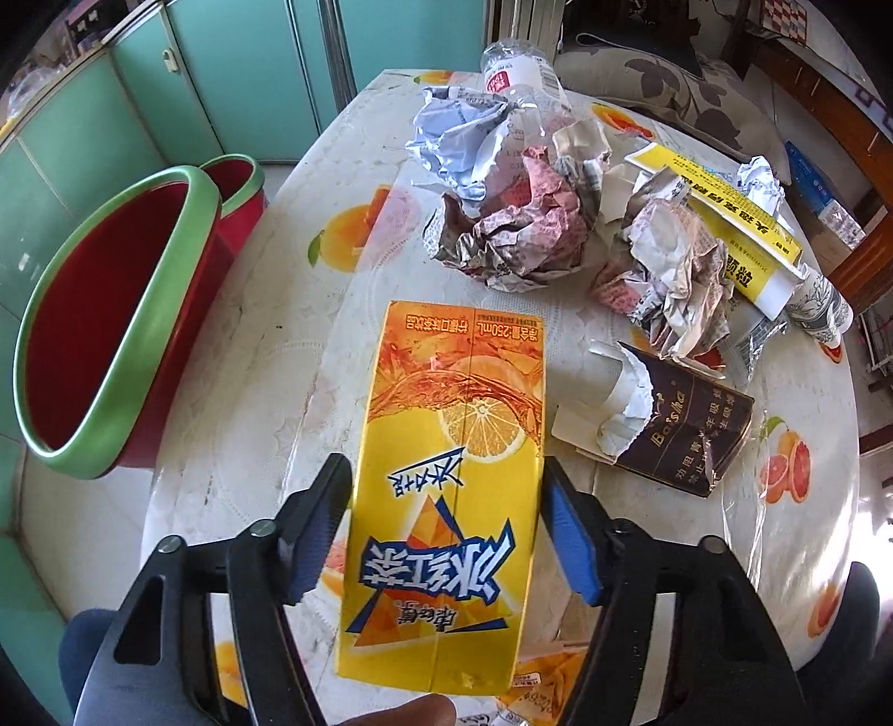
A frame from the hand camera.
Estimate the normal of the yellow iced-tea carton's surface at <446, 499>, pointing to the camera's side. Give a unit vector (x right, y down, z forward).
[0.04, -0.42, -0.91]
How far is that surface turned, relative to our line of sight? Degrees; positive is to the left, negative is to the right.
-2
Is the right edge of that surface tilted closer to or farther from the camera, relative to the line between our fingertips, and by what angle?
0°
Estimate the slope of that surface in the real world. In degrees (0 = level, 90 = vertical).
3°
